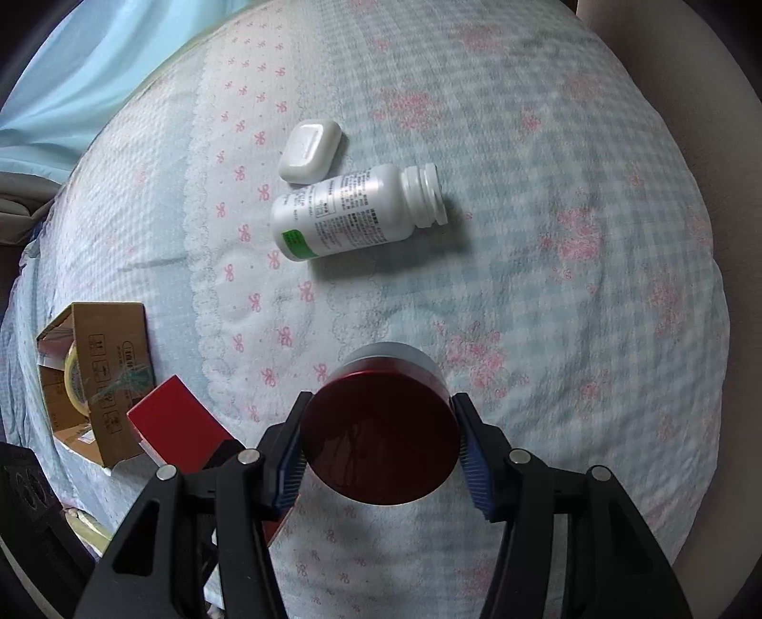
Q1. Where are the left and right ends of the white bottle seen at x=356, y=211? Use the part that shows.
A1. x=273, y=236 and x=442, y=193

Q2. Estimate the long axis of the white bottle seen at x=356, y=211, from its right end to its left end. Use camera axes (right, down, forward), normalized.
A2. [-0.96, 0.16, 0.24]

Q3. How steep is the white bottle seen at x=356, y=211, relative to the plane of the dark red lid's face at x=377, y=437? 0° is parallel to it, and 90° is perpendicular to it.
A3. 6 degrees

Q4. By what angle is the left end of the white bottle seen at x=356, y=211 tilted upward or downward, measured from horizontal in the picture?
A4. Down by 14 degrees

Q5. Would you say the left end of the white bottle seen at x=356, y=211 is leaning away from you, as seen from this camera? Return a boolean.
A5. True

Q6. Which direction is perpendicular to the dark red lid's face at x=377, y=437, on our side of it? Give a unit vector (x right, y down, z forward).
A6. [-0.12, 0.09, -0.99]

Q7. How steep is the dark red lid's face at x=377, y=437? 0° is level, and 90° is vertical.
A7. 9 degrees

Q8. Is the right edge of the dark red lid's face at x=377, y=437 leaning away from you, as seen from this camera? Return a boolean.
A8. False

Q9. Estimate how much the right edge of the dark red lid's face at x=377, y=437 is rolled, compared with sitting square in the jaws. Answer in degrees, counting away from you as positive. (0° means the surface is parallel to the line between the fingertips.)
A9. -7

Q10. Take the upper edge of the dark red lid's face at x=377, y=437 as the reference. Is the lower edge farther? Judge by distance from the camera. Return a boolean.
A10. True

